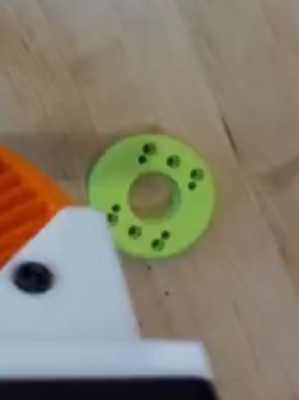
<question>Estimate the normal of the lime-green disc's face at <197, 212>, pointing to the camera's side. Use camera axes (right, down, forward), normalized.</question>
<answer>x=0.31, y=0.11, z=-0.95</answer>
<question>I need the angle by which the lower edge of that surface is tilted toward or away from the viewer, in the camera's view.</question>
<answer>away by 8°</answer>
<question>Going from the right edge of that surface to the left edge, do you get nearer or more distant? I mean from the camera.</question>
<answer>nearer</answer>
